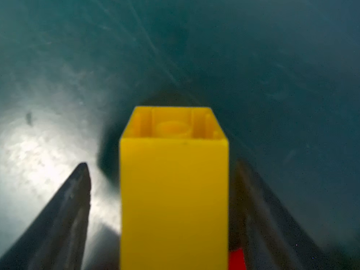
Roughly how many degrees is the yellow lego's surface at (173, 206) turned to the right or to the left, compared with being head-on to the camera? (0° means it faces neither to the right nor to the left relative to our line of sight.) 2° to the right.
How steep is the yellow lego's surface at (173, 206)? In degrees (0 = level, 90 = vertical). 3°.
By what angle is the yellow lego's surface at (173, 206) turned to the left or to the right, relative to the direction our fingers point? 2° to the left.
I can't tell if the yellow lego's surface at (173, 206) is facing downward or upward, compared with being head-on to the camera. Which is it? Downward.
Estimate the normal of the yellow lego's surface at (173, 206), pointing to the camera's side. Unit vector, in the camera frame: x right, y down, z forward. x=0.07, y=0.33, z=-0.94
